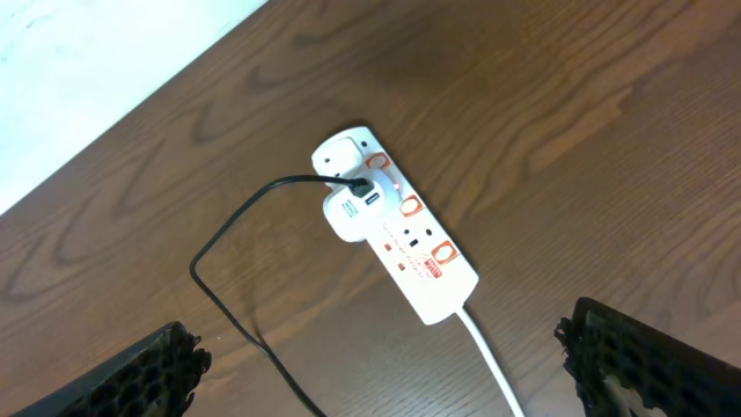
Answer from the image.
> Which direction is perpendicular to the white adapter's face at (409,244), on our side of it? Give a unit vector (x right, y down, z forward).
x=-0.18, y=-0.11, z=-0.98
